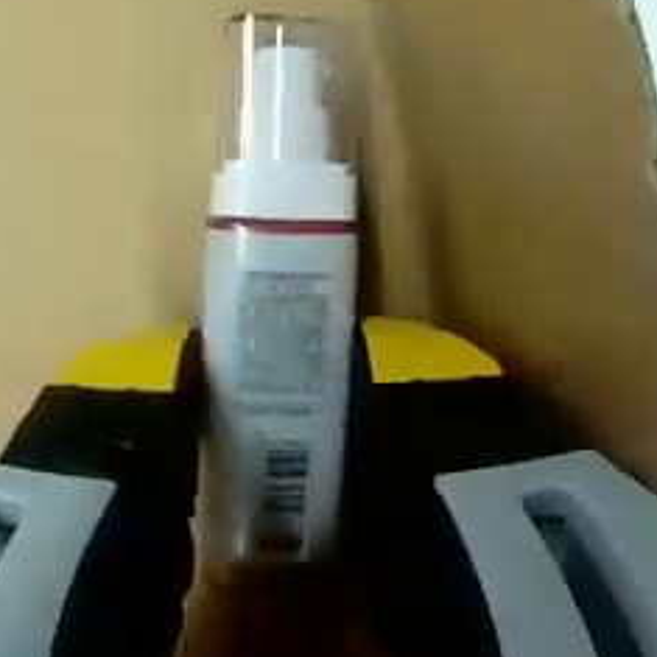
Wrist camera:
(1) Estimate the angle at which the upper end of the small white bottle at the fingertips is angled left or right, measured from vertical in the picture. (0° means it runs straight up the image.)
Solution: right by 1°
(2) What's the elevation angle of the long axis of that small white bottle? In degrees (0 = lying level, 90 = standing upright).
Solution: 9°
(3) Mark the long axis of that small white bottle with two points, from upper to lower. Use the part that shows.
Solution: (281, 16) and (276, 566)
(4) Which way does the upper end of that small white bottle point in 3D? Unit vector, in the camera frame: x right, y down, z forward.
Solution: (-0.01, -1.00, -0.03)
